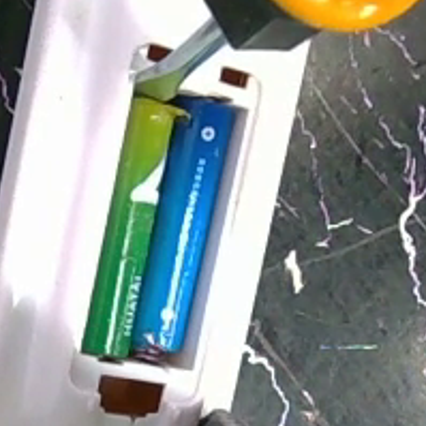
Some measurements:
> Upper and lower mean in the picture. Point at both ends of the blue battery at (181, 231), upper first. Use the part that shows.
(213, 99) and (150, 359)
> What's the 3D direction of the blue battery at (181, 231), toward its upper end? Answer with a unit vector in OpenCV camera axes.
(0.23, -0.97, 0.02)
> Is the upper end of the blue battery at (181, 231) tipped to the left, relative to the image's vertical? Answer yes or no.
no
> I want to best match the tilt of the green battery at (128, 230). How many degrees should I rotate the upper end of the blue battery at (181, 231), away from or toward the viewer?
turn it 2° toward the viewer
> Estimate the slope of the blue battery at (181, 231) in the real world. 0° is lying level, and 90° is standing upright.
2°
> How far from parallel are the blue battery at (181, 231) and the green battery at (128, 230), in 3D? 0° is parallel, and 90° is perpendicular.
3°
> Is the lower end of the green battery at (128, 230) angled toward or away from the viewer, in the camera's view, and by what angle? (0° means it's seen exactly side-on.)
4° away from the viewer
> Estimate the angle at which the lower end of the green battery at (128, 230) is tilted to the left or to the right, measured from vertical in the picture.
12° to the left
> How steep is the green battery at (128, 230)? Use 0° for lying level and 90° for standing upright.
3°
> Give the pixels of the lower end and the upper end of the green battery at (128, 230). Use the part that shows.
(101, 357) and (155, 99)
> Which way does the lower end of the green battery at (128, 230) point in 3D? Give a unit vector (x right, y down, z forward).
(-0.21, 0.98, 0.02)
